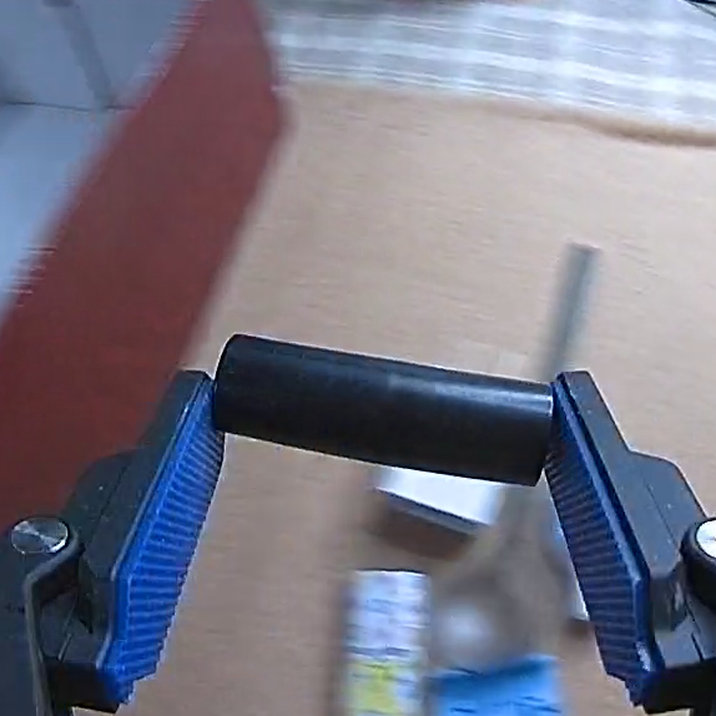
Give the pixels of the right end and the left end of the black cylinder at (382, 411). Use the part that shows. (550, 440) and (215, 376)
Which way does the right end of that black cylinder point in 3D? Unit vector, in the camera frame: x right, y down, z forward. x=0.98, y=0.19, z=-0.11
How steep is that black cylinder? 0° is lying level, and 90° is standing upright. 7 degrees
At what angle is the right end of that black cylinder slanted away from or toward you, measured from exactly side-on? Toward by 4 degrees
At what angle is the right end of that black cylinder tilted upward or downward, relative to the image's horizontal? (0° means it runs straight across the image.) Down by 11 degrees
